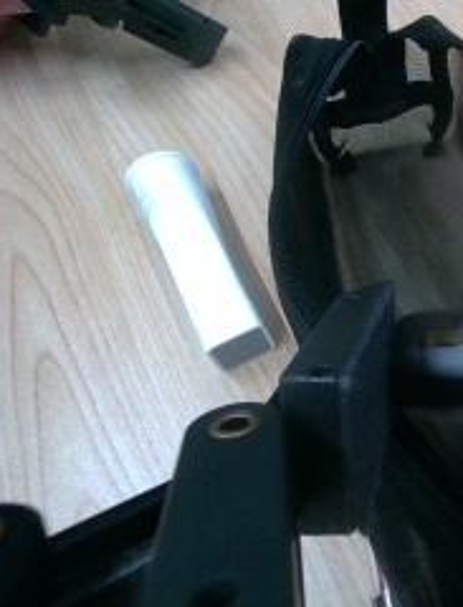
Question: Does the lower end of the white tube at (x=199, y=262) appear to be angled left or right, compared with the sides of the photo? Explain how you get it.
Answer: Ends: lower (x=244, y=362); upper (x=152, y=153)
Result: Right

